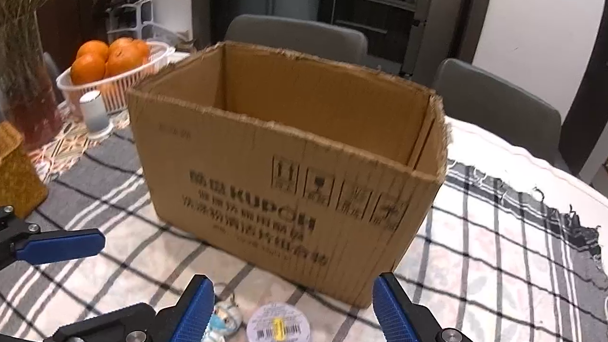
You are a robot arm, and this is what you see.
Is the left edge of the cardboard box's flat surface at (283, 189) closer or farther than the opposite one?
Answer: farther
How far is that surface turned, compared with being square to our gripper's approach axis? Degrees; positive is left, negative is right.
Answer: 27
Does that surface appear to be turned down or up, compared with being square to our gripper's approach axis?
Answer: down
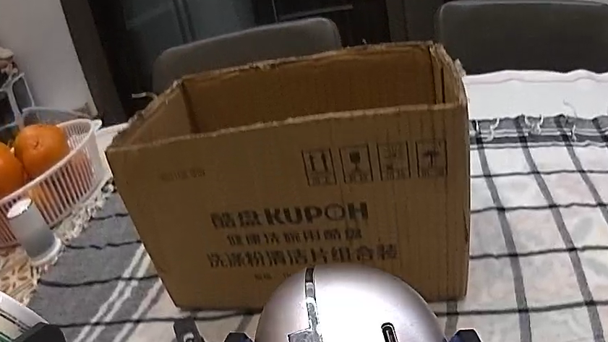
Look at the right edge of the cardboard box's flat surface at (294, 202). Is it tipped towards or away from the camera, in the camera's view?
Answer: towards
